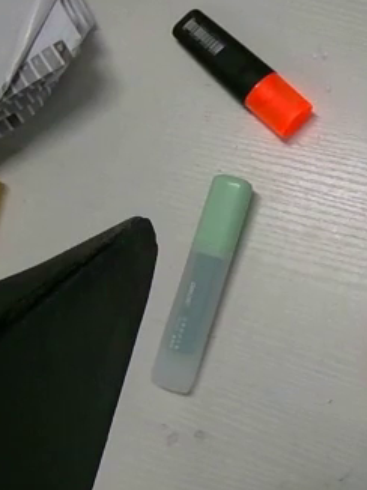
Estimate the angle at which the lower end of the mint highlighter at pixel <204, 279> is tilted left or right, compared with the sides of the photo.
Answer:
19 degrees left
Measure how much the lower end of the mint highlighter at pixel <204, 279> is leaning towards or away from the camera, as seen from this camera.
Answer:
4 degrees away
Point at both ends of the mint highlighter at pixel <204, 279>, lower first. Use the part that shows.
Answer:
<167, 389> and <238, 178>
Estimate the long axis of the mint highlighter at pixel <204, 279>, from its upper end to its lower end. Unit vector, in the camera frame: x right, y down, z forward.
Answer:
x=-0.31, y=0.95, z=0.03
